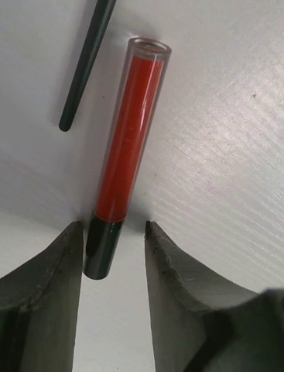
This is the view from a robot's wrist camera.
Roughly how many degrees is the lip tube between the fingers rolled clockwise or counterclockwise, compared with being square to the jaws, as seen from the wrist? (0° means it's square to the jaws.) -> Clockwise by 12 degrees
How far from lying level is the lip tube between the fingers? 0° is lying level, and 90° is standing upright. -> 2 degrees
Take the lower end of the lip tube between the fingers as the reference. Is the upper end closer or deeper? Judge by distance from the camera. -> Closer
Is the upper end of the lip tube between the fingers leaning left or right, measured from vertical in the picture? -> Right
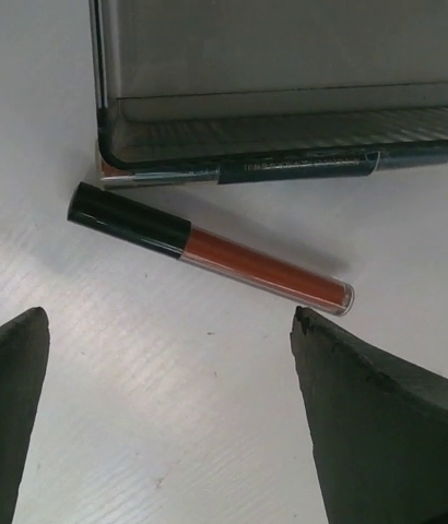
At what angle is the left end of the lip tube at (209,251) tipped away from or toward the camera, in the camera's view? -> Toward by 22 degrees
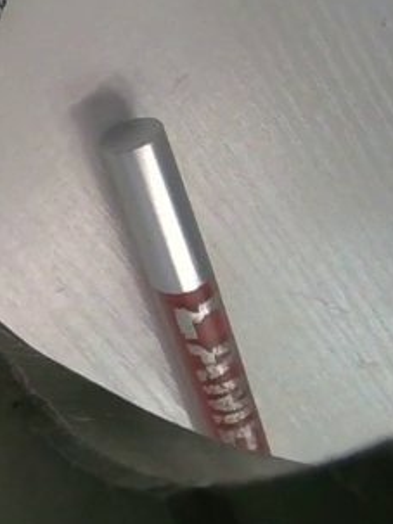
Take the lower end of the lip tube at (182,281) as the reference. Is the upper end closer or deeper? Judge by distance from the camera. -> Closer
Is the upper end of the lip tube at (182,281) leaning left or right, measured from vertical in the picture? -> Left
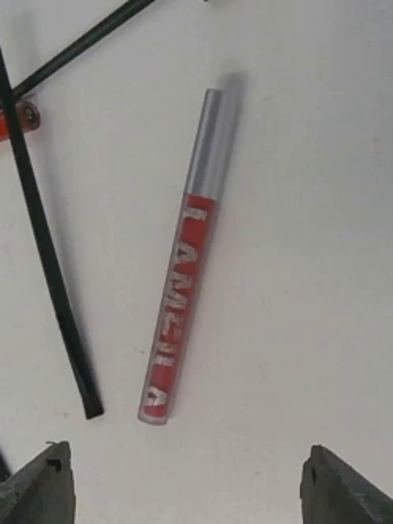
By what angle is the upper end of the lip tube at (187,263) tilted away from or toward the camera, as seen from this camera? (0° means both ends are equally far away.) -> Toward by 3 degrees
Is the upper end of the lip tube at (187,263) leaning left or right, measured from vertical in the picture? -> Right
